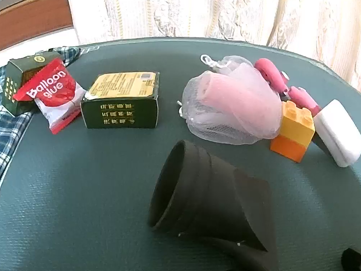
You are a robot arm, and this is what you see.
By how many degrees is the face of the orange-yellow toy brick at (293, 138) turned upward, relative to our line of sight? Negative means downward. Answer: -32
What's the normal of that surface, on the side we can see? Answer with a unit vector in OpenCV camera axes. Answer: (-0.34, 0.54, -0.77)
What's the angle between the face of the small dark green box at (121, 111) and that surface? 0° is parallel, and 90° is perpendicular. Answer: 20°
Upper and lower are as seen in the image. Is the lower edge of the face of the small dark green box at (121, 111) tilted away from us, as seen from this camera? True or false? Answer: true
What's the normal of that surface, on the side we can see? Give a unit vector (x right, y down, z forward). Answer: (0.01, 0.60, -0.80)
